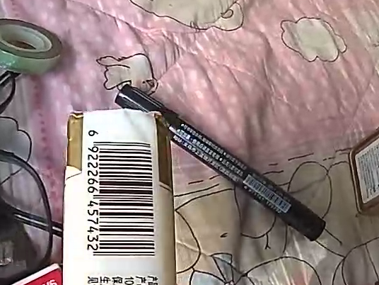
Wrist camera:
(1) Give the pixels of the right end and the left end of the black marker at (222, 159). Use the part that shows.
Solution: (319, 236) and (121, 86)
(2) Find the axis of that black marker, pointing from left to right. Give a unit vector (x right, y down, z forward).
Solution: (0.81, 0.59, -0.06)
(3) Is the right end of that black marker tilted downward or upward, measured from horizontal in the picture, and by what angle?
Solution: 37 degrees downward.
